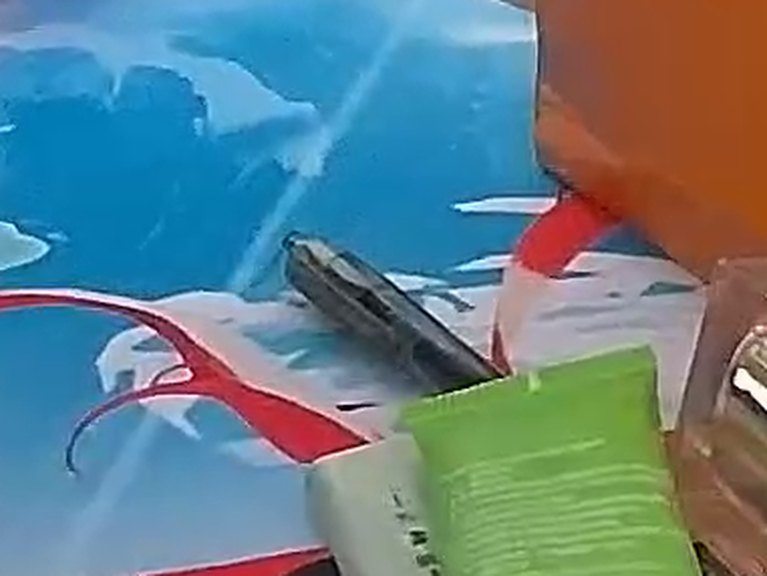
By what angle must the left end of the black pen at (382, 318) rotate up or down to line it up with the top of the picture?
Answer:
turn it 37° down
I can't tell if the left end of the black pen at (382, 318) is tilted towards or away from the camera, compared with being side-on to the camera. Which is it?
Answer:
away
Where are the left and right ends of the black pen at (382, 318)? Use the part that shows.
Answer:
(284, 244) and (481, 392)
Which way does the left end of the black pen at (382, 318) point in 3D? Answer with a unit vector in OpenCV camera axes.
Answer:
(-0.61, -0.45, 0.65)
